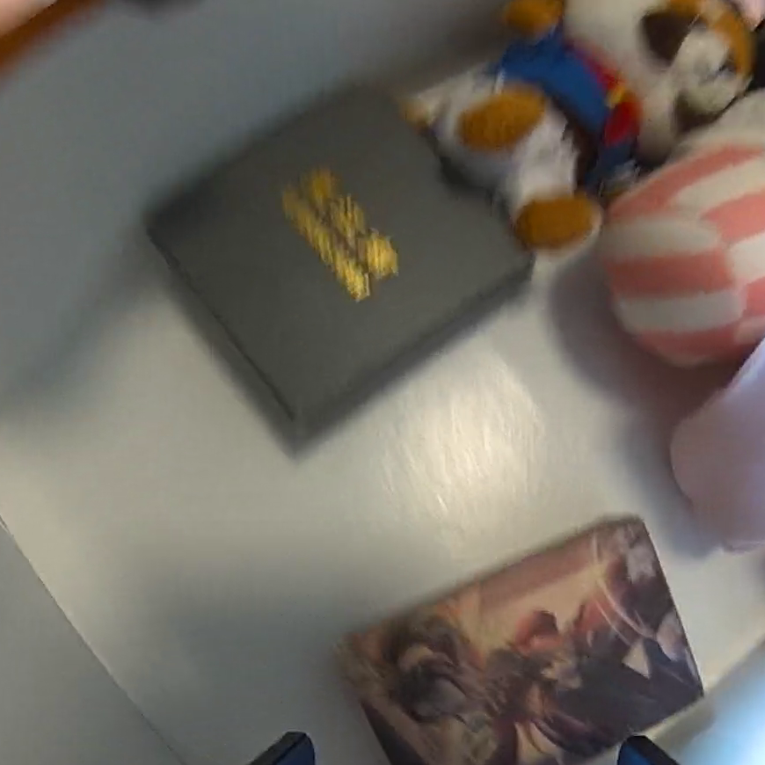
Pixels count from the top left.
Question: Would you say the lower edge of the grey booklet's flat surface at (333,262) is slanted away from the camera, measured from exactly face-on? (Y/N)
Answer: N

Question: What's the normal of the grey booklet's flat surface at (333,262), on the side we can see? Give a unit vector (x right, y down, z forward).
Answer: x=-0.04, y=-0.20, z=-0.98

